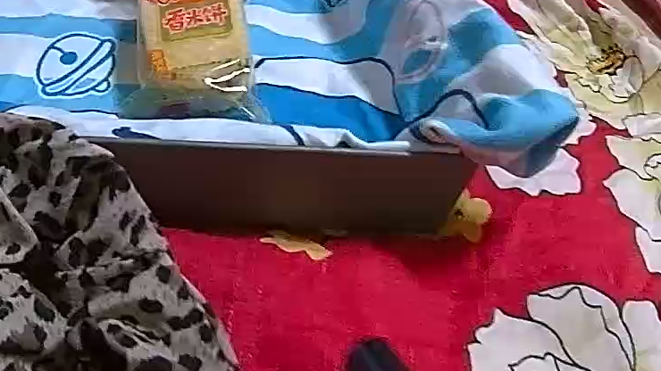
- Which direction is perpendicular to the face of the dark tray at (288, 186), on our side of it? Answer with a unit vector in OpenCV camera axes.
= x=0.21, y=0.63, z=-0.75
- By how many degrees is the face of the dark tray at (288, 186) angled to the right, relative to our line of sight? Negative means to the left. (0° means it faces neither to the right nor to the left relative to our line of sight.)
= 11
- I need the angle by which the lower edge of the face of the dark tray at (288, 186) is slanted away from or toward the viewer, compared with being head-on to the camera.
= 40 degrees away
